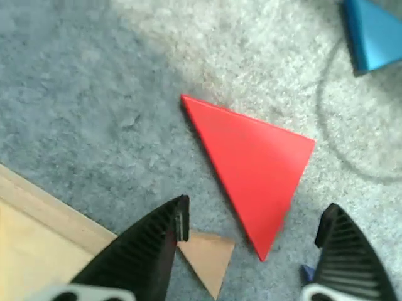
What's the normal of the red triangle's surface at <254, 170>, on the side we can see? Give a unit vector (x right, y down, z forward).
[0.07, 0.20, -0.98]
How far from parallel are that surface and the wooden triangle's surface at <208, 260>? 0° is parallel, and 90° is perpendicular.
1 deg
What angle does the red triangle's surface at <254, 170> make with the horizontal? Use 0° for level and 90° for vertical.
2 deg
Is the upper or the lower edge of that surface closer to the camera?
the upper edge
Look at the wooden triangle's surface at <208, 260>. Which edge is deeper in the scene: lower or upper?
the lower edge
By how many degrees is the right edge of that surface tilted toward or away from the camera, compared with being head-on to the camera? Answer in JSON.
{"direction": "away", "degrees": 8}
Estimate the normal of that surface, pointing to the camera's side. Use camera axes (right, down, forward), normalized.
[0.08, 0.20, -0.98]
